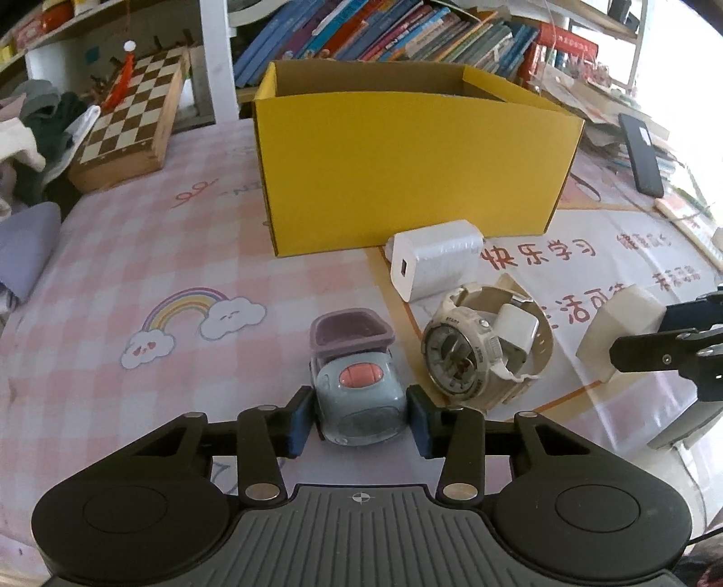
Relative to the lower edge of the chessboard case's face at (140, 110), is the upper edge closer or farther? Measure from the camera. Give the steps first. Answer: Normal (right, down, forward): [0.12, -0.31, -0.94]
Result: Farther.
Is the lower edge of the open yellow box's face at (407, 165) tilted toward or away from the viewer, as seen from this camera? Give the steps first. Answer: Normal (right, down, forward): [0.20, 0.73, -0.66]
Result: Away.
